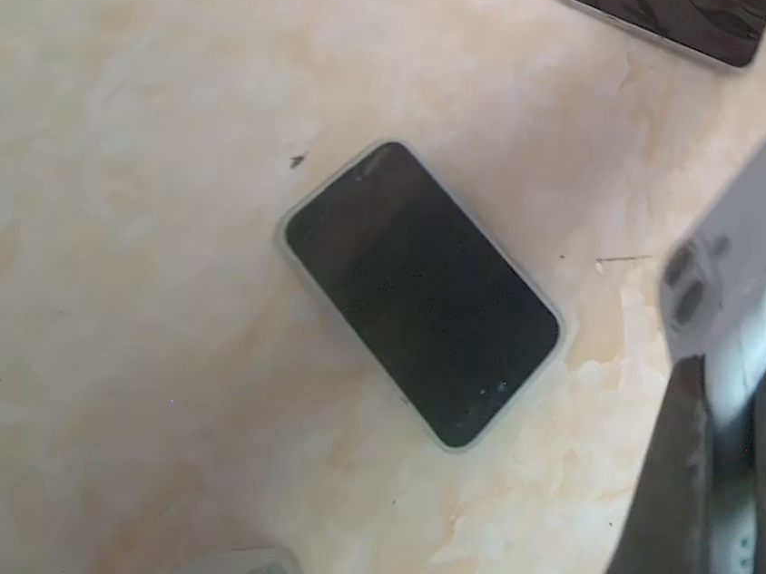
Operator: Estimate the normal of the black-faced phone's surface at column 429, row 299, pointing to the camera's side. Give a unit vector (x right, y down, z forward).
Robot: (-0.31, -0.18, -0.93)
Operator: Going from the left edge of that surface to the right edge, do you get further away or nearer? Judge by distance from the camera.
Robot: nearer
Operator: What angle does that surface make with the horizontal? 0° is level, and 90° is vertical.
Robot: 1 degree
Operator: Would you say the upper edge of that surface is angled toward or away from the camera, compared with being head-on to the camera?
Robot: away from the camera
